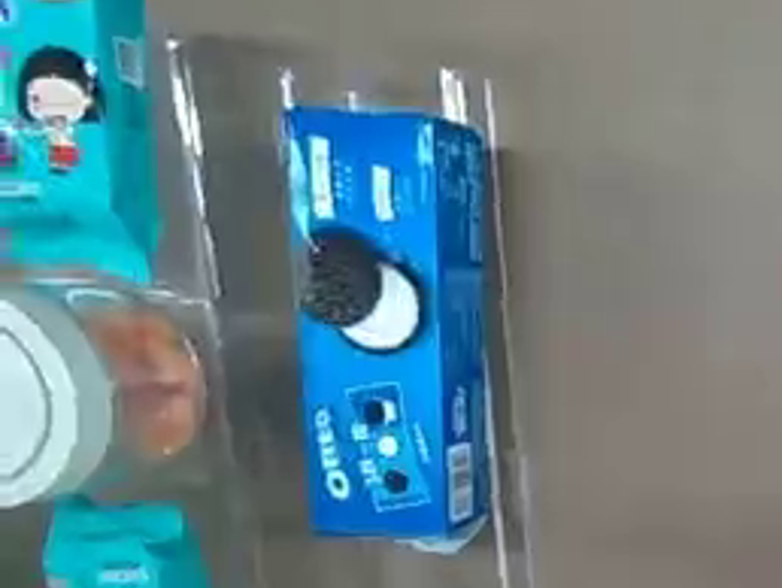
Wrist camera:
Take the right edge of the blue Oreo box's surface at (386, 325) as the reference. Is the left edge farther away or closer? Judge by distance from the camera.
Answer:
farther away
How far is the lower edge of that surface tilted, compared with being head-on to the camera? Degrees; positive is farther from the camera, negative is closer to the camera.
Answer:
2
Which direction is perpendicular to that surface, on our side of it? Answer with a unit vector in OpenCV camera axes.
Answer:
x=-0.44, y=0.01, z=-0.90
